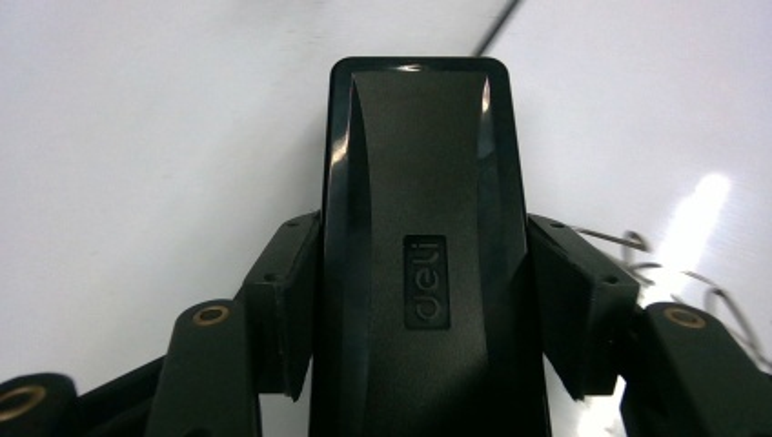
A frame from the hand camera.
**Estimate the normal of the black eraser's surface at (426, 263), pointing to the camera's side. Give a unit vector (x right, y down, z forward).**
(0.00, -0.34, -0.94)

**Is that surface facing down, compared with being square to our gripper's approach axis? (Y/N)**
N

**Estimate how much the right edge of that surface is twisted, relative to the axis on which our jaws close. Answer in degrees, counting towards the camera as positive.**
0

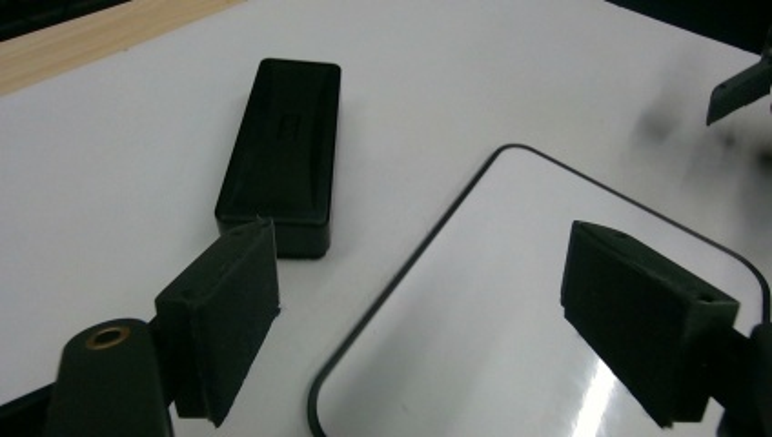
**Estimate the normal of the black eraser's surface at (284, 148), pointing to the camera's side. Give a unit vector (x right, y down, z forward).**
(0.10, -0.59, -0.80)

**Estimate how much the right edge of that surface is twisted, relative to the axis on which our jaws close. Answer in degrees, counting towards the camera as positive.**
-6

